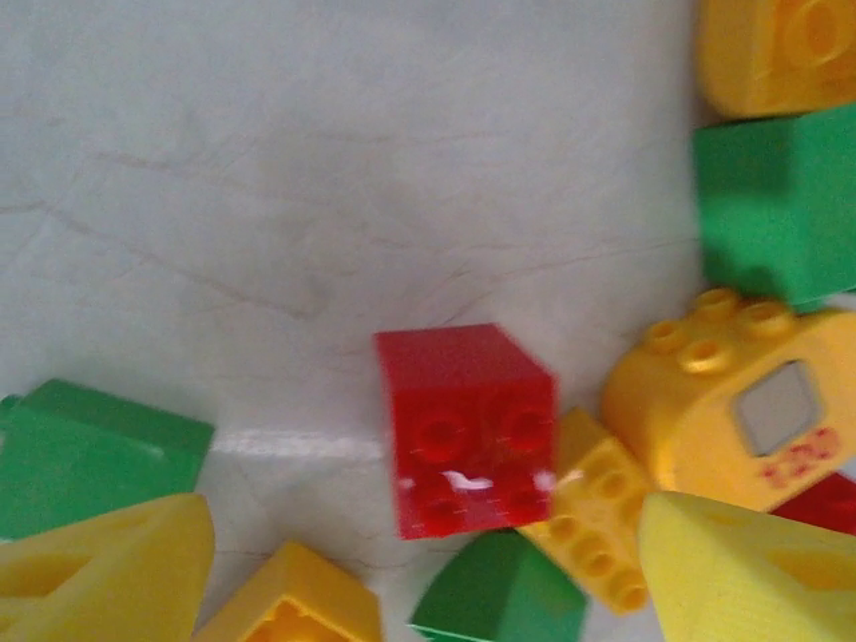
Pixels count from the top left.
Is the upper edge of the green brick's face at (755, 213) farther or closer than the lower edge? closer
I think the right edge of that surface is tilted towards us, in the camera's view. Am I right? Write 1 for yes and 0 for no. 1
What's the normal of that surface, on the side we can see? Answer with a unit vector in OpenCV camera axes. x=-0.96, y=0.27, z=-0.11
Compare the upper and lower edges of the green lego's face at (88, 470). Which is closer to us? the upper edge
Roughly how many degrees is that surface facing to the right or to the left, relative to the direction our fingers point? 10 degrees to the right
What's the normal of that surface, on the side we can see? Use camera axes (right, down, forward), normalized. x=0.18, y=0.24, z=-0.95
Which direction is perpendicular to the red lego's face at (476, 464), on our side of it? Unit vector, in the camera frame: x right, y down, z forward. x=0.13, y=0.17, z=-0.98
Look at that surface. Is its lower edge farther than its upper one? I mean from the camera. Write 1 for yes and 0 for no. 1
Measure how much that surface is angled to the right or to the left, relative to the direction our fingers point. 7 degrees to the right
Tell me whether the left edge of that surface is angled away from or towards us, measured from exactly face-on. towards us
